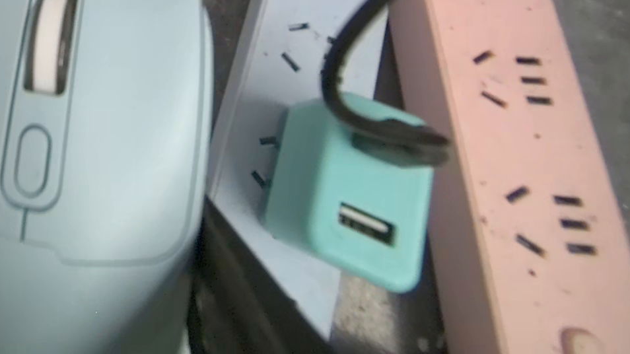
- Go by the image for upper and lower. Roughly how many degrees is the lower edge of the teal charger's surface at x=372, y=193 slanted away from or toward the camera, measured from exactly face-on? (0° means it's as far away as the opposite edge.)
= 2 deg away
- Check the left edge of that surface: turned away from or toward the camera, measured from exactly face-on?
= toward
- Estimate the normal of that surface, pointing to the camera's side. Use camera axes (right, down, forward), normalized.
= (0.30, 0.03, -0.95)
